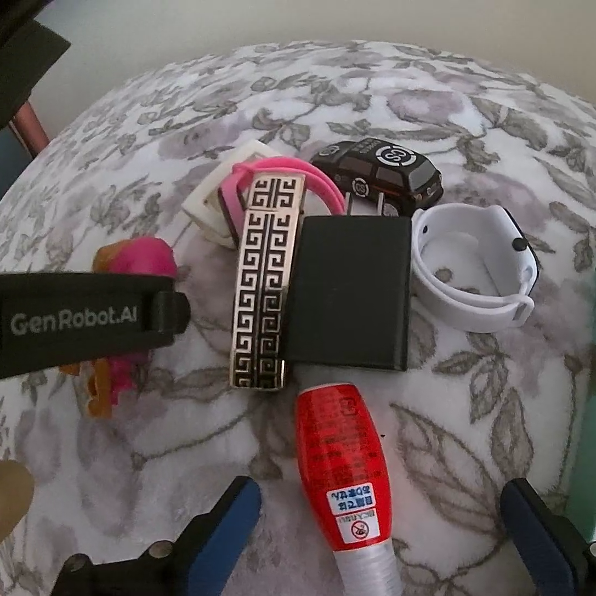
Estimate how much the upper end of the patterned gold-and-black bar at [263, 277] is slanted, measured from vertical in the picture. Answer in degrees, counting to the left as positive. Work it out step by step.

Ends: upper [282, 166]; lower [253, 390]
Result: -7

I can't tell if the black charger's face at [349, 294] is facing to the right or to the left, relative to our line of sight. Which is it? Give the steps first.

Normal (right, down, forward): (-0.32, -0.28, -0.91)
Result: Left

